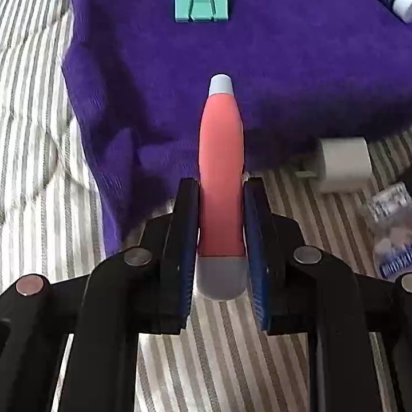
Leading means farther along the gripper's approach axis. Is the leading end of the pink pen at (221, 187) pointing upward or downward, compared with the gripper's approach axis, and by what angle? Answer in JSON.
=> {"direction": "up", "degrees": 42}
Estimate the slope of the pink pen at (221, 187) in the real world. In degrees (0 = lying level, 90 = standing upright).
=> 2 deg
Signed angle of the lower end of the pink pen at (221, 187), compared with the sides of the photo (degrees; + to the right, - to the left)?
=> 0
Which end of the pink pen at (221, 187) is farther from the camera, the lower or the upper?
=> the upper end
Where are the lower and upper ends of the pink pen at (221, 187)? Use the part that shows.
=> (221, 300) and (221, 74)
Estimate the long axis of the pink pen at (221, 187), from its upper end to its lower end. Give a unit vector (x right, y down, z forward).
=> (-0.02, 0.96, -0.26)
